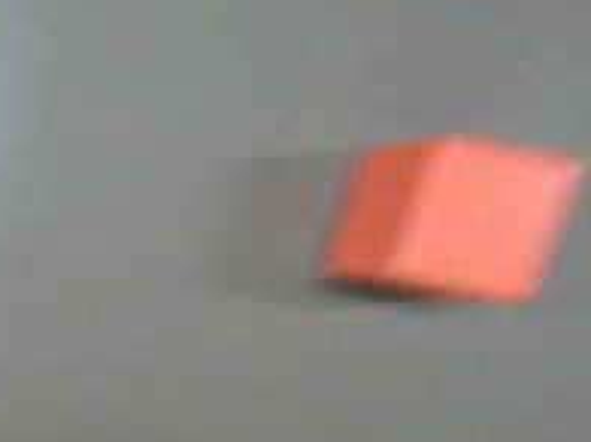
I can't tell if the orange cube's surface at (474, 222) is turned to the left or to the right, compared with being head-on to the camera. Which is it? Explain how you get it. Normal (right, down, forward): (0.44, 0.05, -0.90)
Result: Right
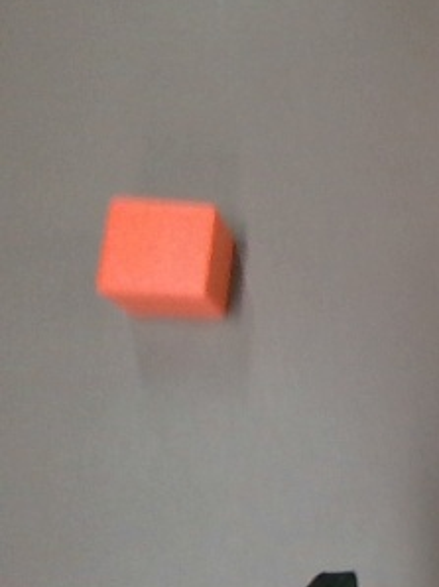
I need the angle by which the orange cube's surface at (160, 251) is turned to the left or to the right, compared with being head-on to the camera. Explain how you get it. Normal (right, down, forward): (-0.14, -0.24, -0.96)
Result: Left by 12°
